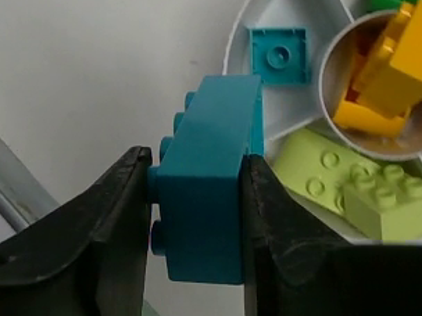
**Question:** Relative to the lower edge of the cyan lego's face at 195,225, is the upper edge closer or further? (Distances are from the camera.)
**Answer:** Closer.

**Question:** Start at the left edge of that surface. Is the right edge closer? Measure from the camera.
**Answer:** Yep.

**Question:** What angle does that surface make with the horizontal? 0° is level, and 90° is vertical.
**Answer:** 24 degrees.

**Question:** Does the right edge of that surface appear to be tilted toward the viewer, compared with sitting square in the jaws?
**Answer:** Yep.

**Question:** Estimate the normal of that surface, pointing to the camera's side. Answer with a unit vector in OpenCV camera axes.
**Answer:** (-0.21, 0.52, -0.83)

